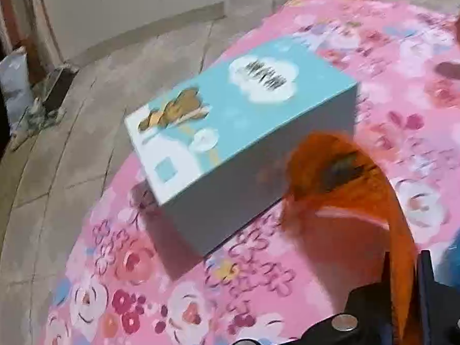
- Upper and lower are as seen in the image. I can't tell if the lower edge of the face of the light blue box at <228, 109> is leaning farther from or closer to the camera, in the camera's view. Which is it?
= closer to the camera
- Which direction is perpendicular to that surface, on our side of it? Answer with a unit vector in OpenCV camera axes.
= (-0.25, -0.62, -0.74)
